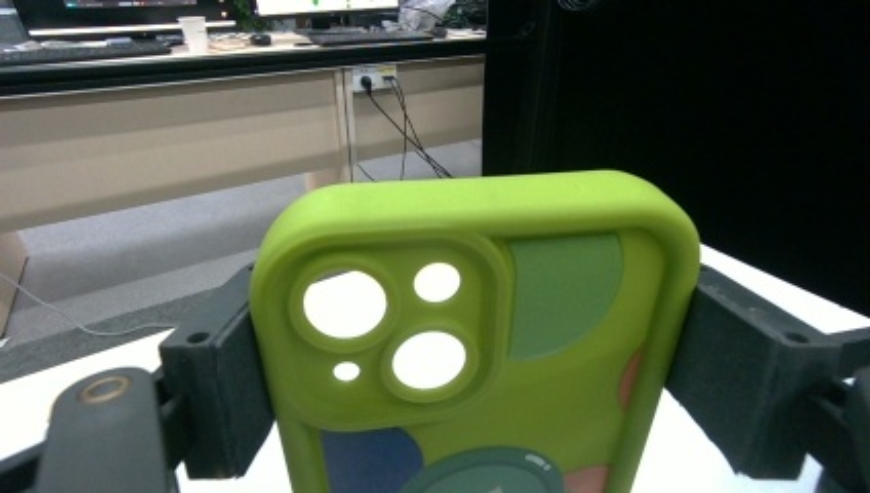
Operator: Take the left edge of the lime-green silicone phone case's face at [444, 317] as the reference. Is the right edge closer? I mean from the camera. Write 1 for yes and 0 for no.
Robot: 0
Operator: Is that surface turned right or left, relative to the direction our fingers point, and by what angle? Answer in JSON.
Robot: {"direction": "right", "degrees": 7}
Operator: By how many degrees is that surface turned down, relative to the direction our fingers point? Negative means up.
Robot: 5
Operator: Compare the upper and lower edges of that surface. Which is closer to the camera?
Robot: the upper edge
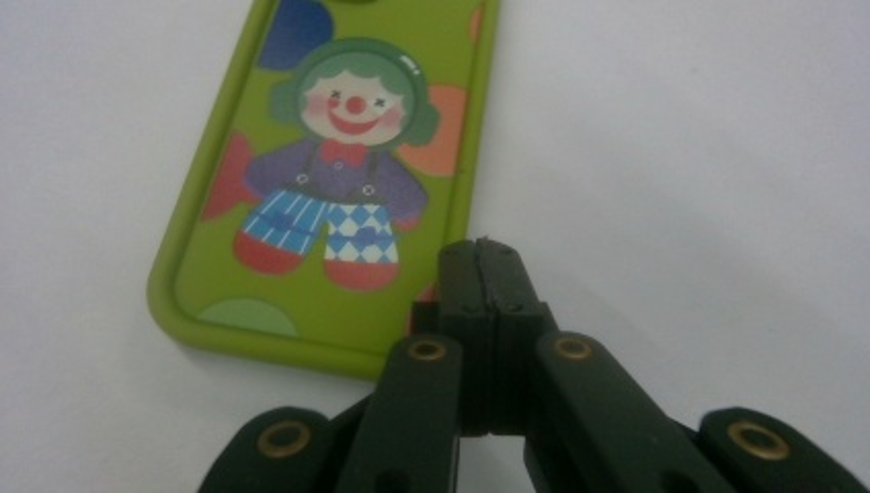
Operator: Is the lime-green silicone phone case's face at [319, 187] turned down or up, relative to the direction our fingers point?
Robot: up
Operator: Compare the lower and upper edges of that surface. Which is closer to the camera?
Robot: the lower edge
